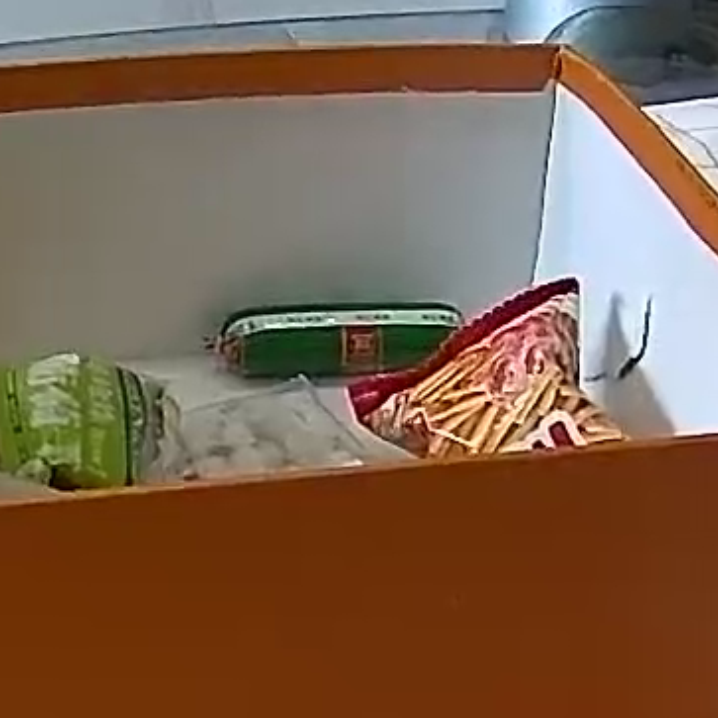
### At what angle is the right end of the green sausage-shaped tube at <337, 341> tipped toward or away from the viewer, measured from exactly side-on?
9 degrees away.

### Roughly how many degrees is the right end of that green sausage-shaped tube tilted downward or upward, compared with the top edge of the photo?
5 degrees up.

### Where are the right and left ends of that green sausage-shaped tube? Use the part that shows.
<463, 331> and <211, 351>

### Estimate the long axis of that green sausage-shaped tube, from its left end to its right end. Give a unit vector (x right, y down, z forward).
[0.98, -0.08, 0.16]

